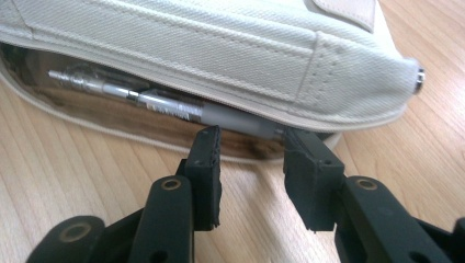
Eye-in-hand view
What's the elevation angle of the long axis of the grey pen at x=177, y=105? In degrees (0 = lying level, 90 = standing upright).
1°
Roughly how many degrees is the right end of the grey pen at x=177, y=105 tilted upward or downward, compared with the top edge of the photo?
15° downward
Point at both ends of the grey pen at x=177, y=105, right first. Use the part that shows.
x=281, y=132 and x=48, y=72
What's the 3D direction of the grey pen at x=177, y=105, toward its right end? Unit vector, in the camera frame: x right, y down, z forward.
(0.97, 0.25, -0.03)
